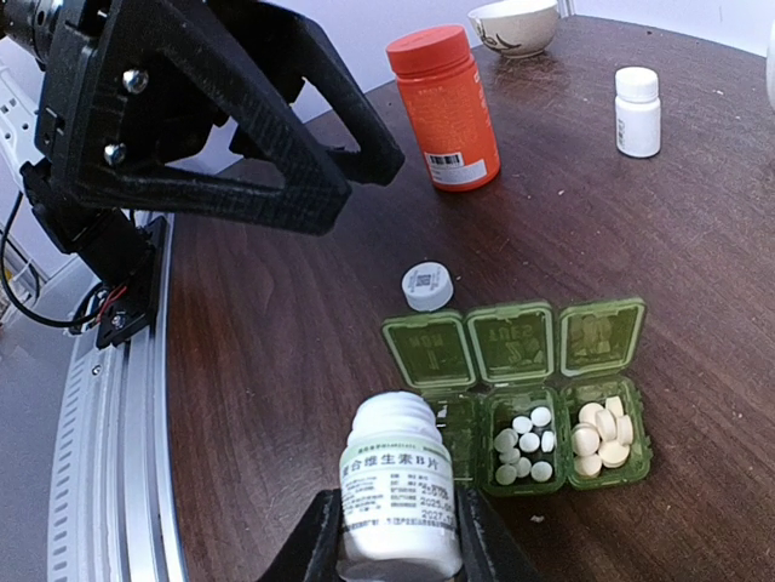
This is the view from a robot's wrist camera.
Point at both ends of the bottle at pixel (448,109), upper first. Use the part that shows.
(424,30) and (469,190)
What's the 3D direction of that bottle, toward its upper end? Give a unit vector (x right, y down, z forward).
x=-0.32, y=-0.67, z=-0.67
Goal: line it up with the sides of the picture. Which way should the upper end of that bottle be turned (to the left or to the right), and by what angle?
Turn it to the right by 16 deg
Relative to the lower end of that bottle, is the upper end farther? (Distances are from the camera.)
No
